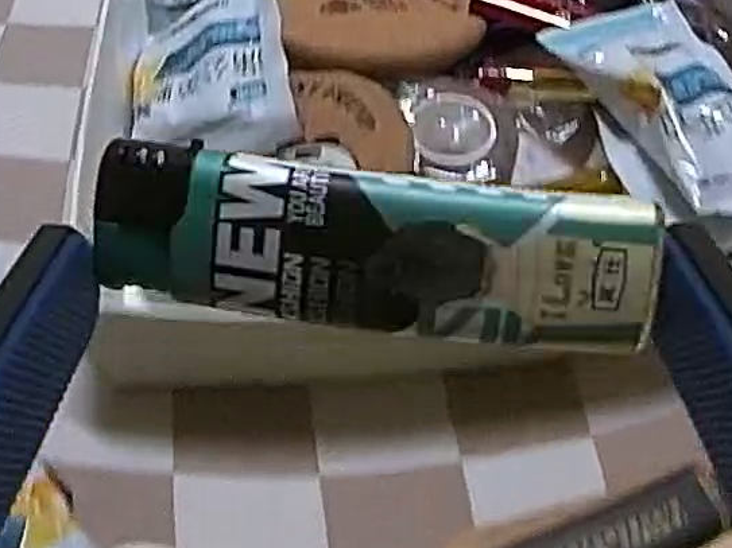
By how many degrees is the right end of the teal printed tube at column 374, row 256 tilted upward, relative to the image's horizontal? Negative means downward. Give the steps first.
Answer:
Ends: right column 659, row 286; left column 92, row 208
Result: -8
